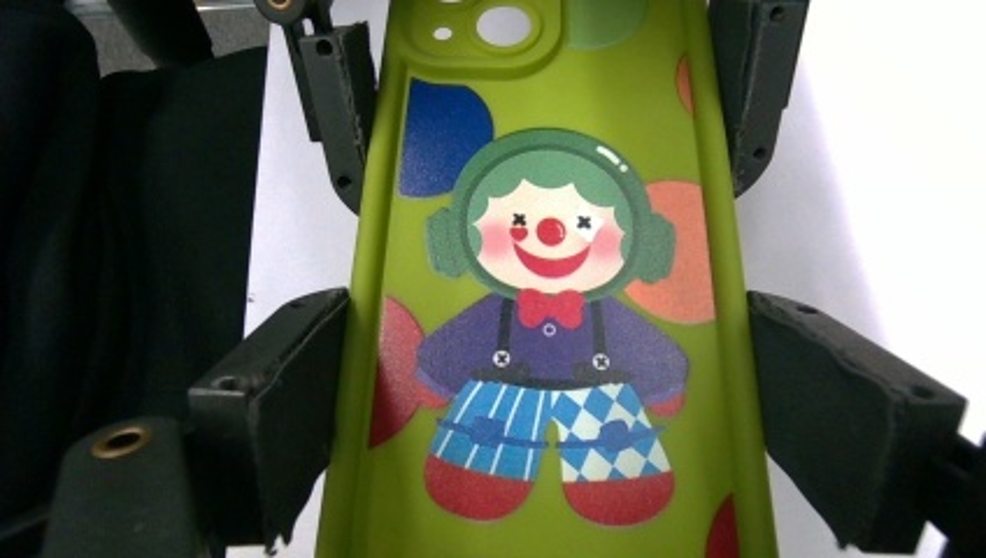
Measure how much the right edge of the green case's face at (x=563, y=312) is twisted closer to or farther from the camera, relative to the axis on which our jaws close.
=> Closer by 1 degree.
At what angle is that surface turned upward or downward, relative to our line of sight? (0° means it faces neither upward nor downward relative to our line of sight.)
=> Up by 16 degrees.
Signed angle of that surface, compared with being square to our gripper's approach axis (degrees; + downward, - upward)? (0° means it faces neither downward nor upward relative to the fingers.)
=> -36
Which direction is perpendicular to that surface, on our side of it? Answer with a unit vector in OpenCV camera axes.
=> [-0.01, -0.33, -0.94]
